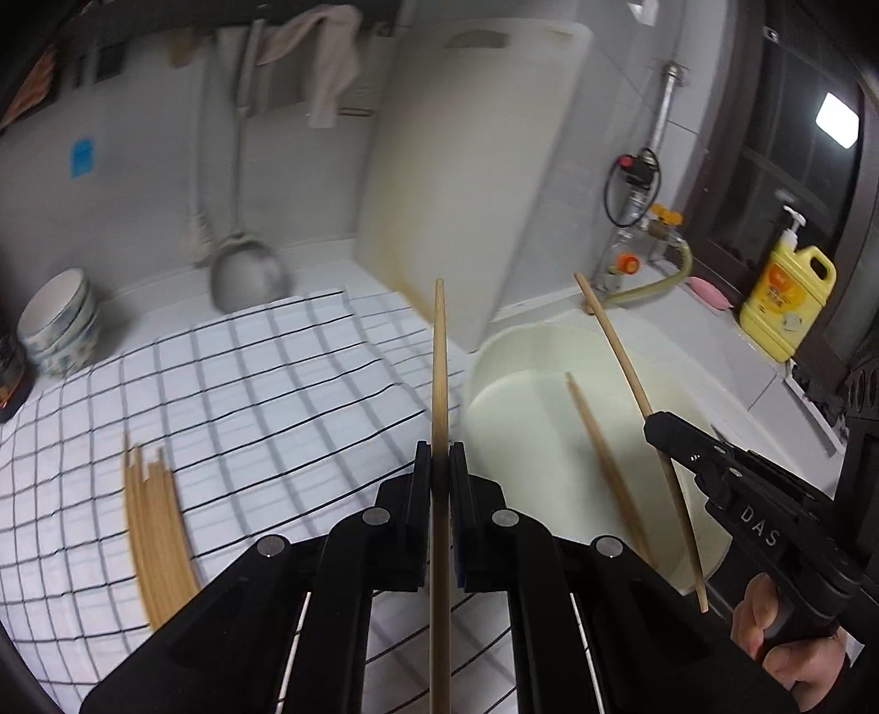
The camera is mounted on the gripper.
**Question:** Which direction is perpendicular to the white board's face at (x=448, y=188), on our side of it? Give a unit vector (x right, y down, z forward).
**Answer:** (-0.70, 0.28, -0.66)

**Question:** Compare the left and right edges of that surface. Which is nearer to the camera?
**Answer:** The right edge

